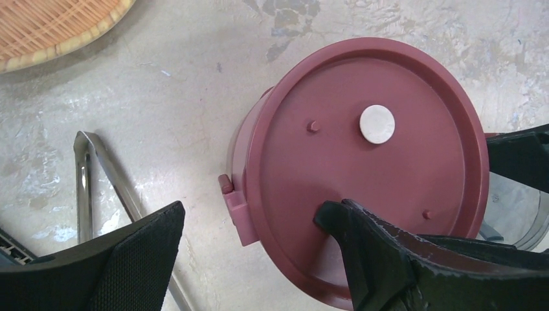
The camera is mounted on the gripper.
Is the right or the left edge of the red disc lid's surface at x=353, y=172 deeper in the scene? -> the right edge
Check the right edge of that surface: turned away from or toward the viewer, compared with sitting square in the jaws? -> away from the viewer
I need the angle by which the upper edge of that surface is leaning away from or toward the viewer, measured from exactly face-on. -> 5° toward the viewer
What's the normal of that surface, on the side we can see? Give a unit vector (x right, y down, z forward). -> x=0.23, y=0.02, z=-0.97
